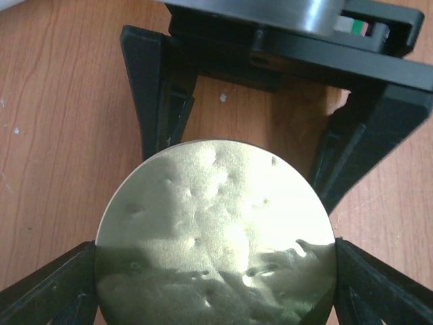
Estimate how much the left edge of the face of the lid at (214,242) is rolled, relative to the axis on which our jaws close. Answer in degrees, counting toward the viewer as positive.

-1

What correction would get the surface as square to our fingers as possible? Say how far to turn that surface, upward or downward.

turn it 36° down

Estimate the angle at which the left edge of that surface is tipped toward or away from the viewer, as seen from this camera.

2° away

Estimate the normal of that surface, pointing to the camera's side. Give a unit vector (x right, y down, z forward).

[-0.02, -0.20, -0.98]

